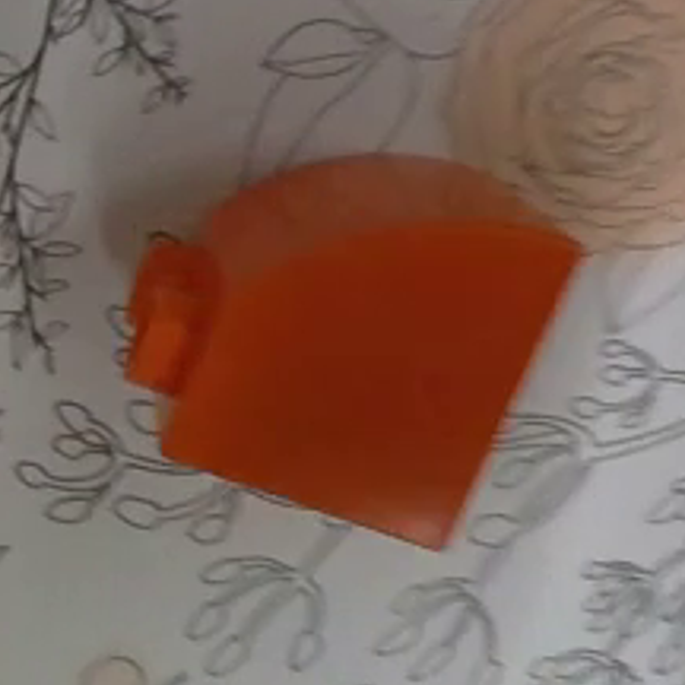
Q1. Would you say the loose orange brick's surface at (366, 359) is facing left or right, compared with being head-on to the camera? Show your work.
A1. Normal (right, down, forward): (0.17, 0.33, -0.93)
Result: right

